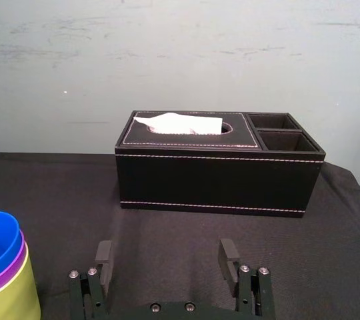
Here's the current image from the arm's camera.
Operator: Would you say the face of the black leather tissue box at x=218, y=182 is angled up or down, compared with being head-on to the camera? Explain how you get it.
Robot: Normal (right, down, forward): (-0.03, 0.53, -0.85)
Result: Down
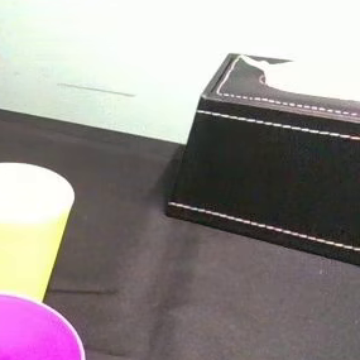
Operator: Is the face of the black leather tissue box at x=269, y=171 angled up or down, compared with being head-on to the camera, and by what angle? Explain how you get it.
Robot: Normal (right, down, forward): (-0.19, 0.41, -0.89)
Result: 24° down
